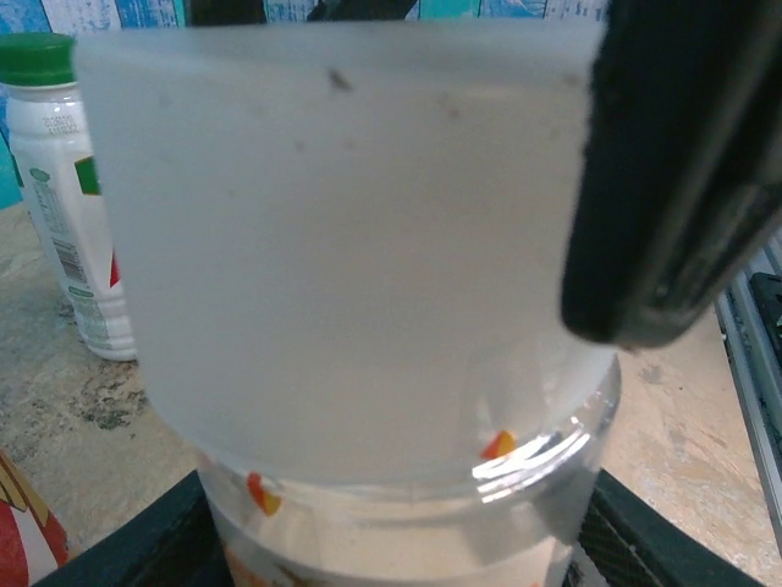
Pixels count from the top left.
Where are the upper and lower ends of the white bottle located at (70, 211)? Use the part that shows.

(19, 30) and (111, 364)

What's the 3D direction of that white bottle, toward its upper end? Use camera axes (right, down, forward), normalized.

[0.10, -0.85, -0.53]

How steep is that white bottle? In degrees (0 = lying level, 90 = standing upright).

84 deg.

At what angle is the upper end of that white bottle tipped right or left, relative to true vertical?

Right by 5 deg.

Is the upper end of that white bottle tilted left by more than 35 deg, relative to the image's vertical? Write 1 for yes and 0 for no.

0

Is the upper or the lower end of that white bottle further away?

The lower end.

